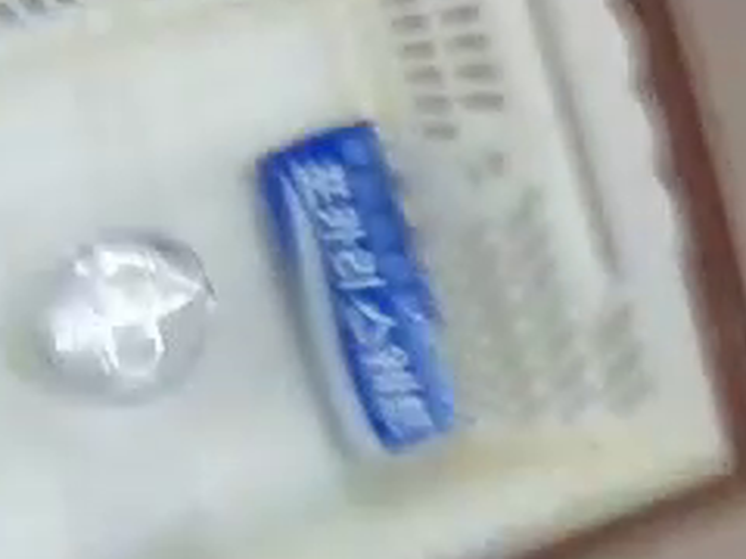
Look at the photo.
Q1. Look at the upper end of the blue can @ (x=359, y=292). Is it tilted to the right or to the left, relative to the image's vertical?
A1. Left.

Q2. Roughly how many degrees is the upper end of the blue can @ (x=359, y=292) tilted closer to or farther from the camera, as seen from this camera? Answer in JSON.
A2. {"direction": "farther", "degrees": 6}

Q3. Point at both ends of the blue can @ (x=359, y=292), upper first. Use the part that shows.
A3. (x=316, y=130) and (x=405, y=454)

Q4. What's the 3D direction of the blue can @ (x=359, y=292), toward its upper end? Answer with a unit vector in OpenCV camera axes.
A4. [-0.27, -0.96, 0.10]

